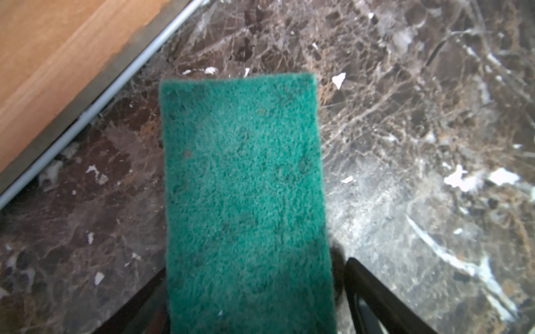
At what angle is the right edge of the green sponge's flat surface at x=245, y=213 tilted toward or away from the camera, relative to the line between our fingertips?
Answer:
1 degree toward
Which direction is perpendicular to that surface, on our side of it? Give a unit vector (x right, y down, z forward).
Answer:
(0.02, -0.05, -1.00)
